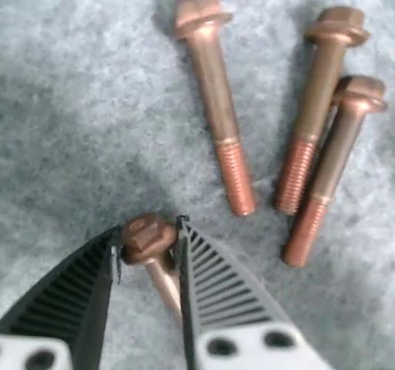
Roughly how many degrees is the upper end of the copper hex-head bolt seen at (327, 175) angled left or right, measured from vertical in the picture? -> right by 22 degrees
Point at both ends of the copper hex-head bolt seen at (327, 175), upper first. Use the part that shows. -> (366, 76) and (292, 265)
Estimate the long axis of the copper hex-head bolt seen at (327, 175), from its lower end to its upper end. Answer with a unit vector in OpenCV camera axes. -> x=0.34, y=-0.94, z=-0.04
